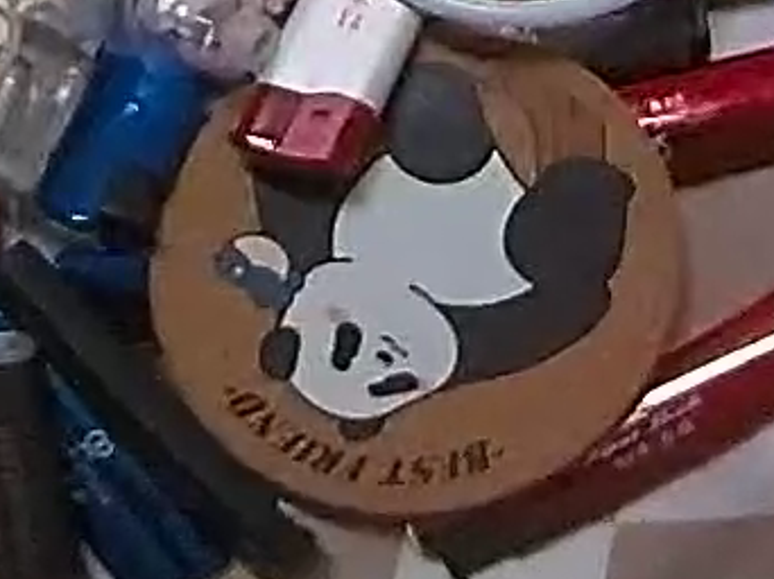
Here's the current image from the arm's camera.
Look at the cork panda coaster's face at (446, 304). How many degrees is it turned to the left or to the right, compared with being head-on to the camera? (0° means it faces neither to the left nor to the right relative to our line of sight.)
0 degrees
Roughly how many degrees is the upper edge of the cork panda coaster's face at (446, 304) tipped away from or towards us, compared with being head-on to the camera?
Towards by 3 degrees
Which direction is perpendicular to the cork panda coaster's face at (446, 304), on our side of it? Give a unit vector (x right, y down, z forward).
(-0.04, 0.04, -1.00)
